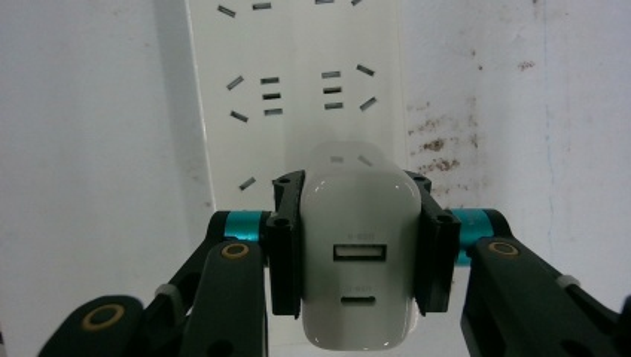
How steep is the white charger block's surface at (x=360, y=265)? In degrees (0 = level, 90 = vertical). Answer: 6°
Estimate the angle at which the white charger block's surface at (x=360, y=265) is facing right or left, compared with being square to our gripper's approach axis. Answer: 0°
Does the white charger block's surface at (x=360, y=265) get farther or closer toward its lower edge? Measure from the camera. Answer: Farther
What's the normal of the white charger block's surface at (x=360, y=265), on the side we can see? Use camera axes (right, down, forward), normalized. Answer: (0.01, 0.23, -0.97)
